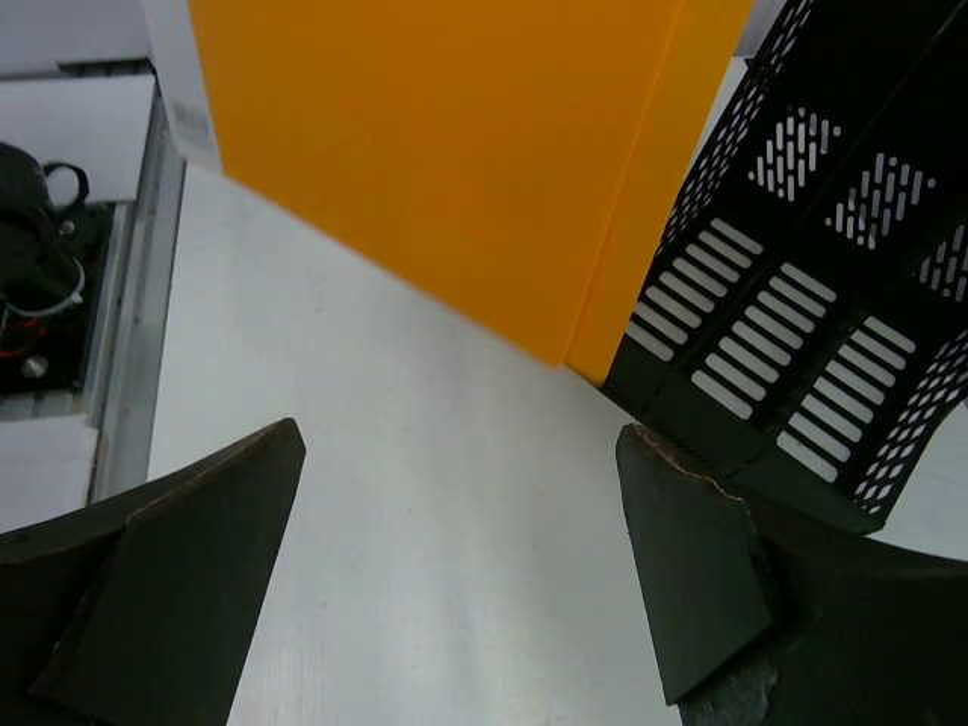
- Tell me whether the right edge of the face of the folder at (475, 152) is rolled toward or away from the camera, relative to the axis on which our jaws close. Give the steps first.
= Normal (right, down, forward): x=-0.57, y=0.54, z=-0.62
Line between the fingertips: x=1.00, y=0.01, z=0.00
Result: Toward
